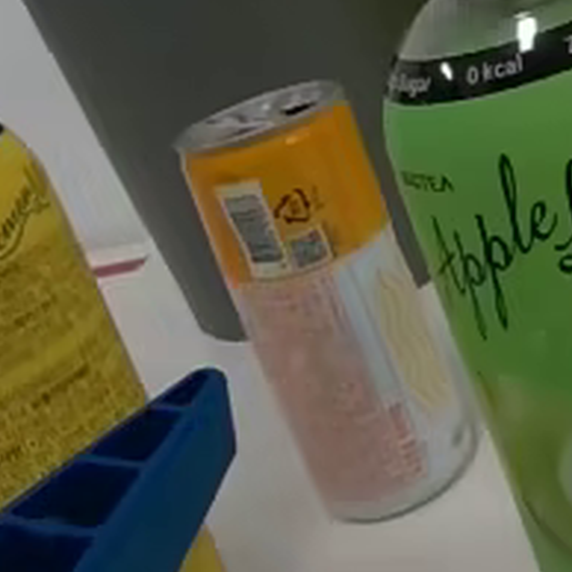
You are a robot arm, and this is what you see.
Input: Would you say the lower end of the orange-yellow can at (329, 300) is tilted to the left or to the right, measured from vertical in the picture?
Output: Right
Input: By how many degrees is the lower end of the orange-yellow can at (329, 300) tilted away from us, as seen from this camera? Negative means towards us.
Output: 22
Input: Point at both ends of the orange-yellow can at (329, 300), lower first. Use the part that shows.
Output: (409, 507) and (252, 98)
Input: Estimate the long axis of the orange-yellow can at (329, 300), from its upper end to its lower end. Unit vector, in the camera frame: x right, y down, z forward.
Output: [0.35, 0.87, 0.34]
